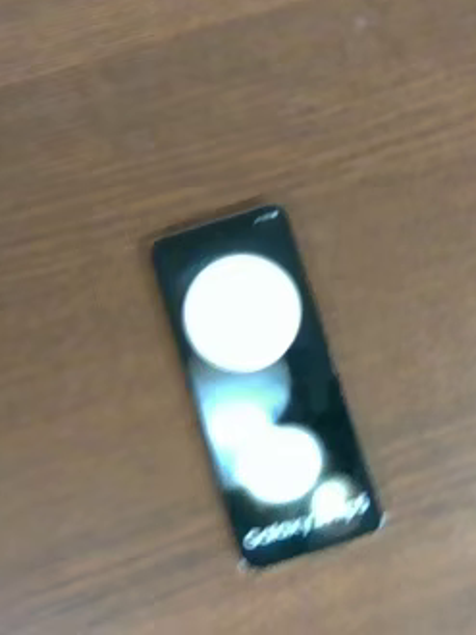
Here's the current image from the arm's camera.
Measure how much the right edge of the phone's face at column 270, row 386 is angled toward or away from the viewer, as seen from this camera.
Toward by 1 degree.

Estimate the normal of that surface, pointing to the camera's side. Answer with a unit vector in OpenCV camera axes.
[-0.07, -0.09, -0.99]

